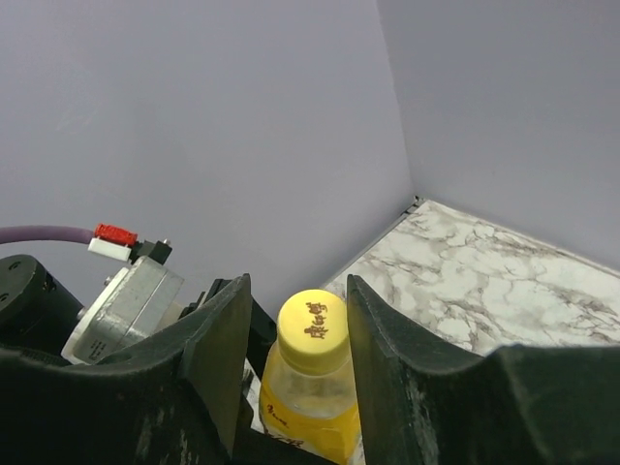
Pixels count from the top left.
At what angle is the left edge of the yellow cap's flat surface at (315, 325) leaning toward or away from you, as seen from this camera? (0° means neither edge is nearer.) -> 0 degrees
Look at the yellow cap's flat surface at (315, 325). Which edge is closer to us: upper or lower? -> the lower edge
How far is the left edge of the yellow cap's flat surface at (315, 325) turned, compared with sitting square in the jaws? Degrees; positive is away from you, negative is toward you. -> -1
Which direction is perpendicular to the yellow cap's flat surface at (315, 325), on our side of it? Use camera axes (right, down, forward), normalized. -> (-0.01, -0.67, -0.74)
